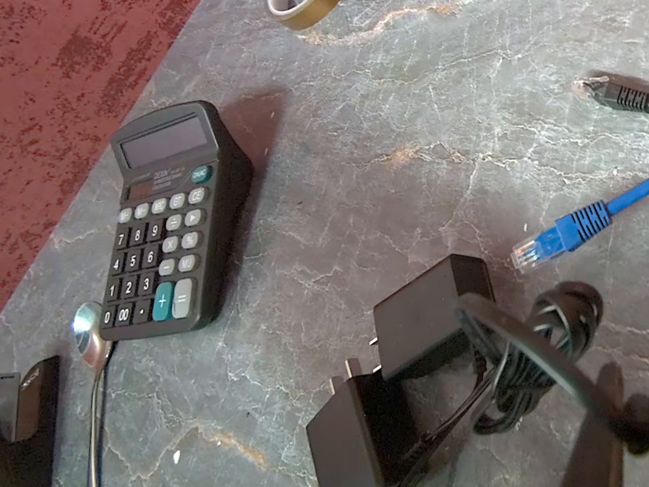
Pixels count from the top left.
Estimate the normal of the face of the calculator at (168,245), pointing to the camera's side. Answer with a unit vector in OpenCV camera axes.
x=-0.81, y=-0.07, z=-0.59
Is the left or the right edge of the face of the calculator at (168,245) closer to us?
right
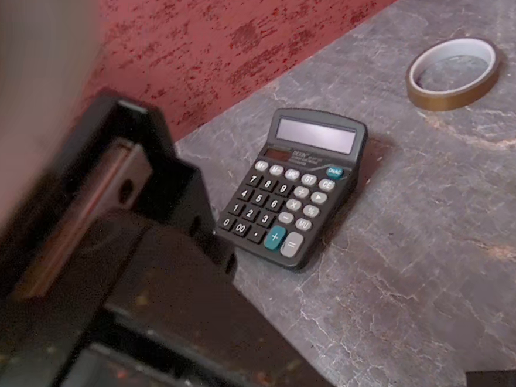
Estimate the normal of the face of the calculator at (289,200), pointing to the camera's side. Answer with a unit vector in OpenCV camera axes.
x=-0.49, y=-0.58, z=-0.65
